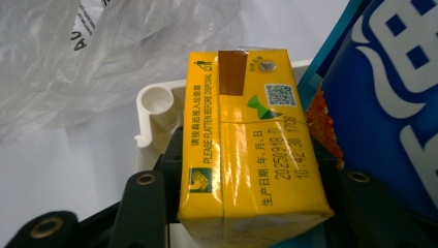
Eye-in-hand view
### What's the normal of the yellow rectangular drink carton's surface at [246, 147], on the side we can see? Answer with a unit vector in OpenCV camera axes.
x=-0.06, y=-0.47, z=-0.88

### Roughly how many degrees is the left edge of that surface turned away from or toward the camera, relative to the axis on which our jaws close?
away by 4 degrees

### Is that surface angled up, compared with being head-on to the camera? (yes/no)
yes

